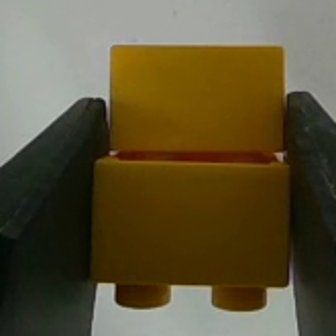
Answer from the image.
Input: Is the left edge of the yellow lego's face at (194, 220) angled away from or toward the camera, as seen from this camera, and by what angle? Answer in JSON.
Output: {"direction": "none", "degrees": 0}
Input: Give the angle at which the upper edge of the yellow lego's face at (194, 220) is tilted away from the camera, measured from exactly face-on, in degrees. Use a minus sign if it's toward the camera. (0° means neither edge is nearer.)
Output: -5
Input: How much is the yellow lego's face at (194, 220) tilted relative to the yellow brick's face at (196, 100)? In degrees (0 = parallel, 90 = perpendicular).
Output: 12°
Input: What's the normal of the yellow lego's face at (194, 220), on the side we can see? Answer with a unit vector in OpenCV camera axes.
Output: [-0.03, 0.03, -1.00]
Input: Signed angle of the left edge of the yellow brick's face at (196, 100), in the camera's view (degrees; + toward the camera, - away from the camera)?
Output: -3
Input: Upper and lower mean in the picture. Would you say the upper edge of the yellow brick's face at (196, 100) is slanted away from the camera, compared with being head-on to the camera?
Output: yes
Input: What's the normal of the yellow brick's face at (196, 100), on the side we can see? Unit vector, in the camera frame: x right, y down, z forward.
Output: [-0.08, -0.17, -0.98]
